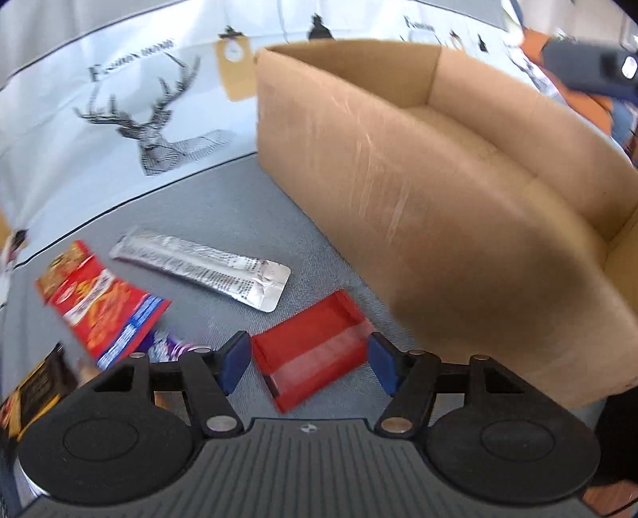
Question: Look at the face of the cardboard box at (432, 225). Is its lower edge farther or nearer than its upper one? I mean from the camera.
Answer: farther

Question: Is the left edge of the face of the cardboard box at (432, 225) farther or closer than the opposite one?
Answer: farther

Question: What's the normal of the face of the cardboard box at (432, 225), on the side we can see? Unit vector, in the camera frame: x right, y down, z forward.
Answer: x=-0.82, y=0.42, z=-0.38

